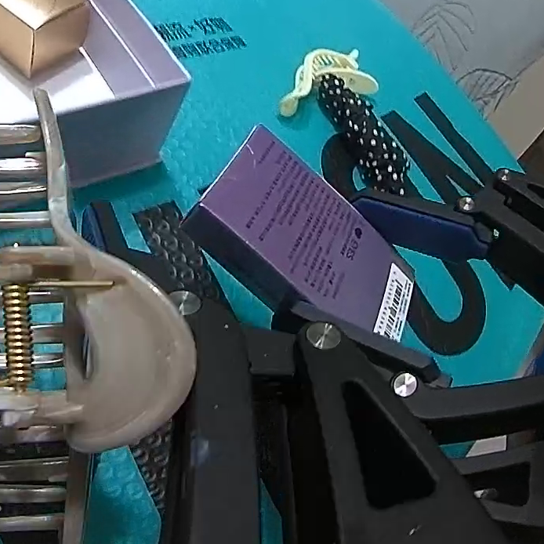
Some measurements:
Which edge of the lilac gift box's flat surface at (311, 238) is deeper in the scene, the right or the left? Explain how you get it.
Normal (right, down, forward): x=0.58, y=-0.36, z=-0.73
Result: right

